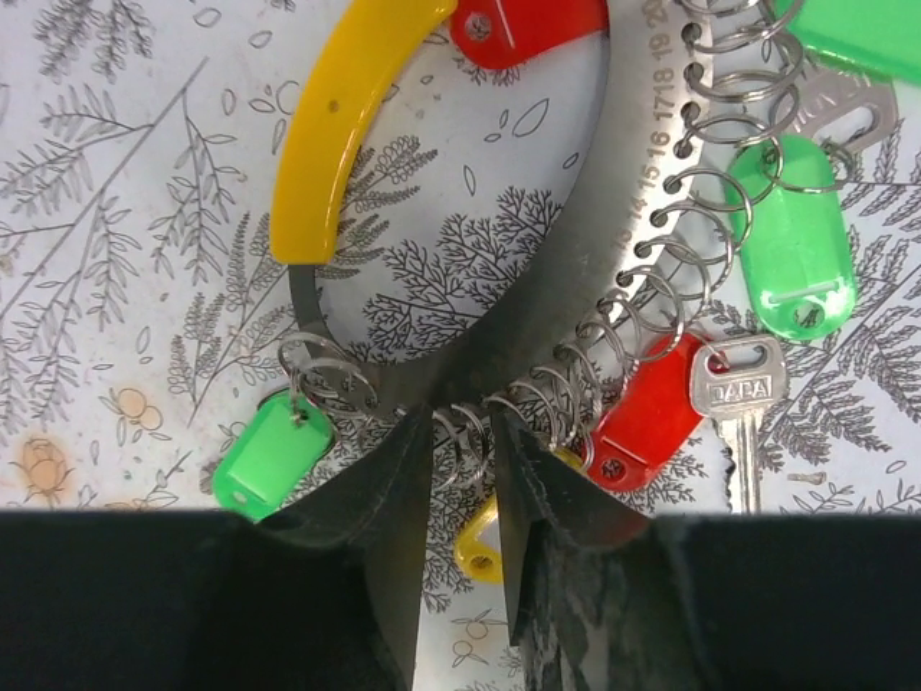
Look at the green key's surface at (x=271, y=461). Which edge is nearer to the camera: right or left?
Right.
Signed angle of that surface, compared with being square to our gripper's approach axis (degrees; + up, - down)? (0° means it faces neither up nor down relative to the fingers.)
34
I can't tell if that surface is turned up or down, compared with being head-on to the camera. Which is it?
Down.
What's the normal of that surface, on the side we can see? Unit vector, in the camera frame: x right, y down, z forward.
[-0.07, 0.26, -0.96]
